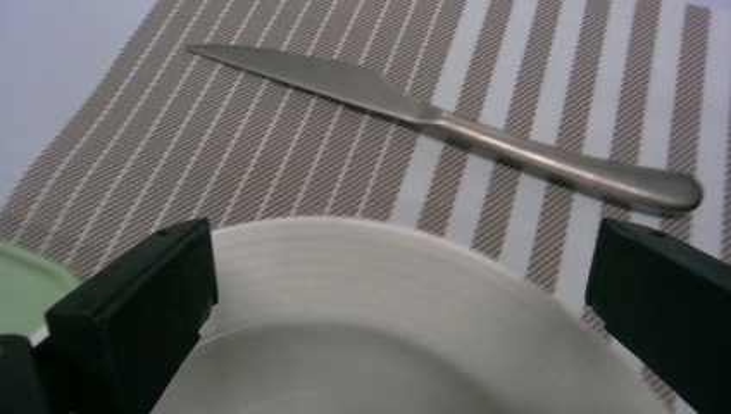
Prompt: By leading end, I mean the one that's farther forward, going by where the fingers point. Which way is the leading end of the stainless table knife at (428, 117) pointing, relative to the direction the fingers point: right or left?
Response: Left.

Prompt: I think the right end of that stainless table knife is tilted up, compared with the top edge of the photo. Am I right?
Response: No.

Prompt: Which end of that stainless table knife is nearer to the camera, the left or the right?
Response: Right.

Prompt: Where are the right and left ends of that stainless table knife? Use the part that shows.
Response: (693, 212) and (190, 34)

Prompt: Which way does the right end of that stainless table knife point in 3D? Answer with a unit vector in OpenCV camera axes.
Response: x=0.91, y=0.38, z=-0.17

